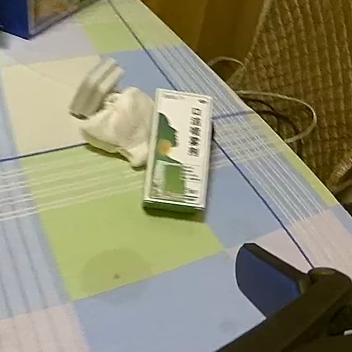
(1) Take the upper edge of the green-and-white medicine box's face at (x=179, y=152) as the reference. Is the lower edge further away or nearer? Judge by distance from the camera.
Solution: nearer
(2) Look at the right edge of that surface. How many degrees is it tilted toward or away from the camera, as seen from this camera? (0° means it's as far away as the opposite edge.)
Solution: away by 10 deg
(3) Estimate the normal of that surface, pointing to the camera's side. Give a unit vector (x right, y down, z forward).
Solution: x=0.16, y=-0.26, z=-0.95
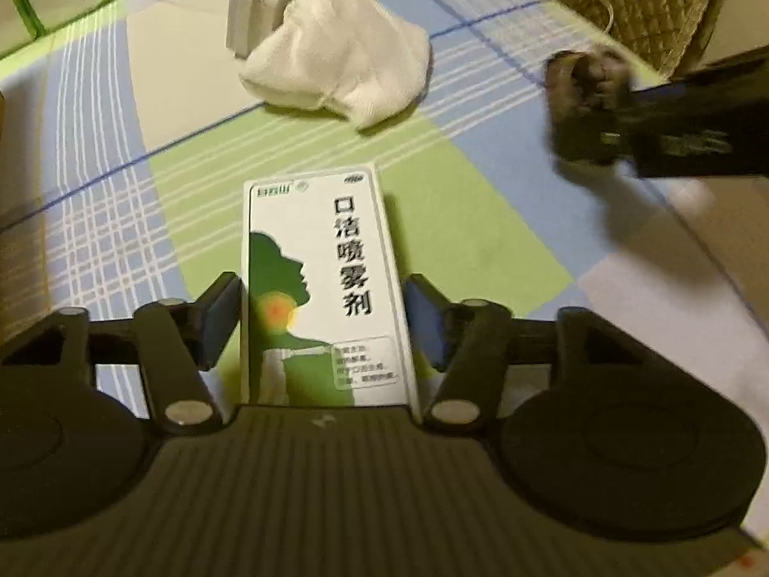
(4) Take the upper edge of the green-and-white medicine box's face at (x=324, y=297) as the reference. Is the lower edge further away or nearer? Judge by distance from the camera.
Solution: nearer
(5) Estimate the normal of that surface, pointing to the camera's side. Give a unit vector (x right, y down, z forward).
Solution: x=0.00, y=-0.35, z=-0.94
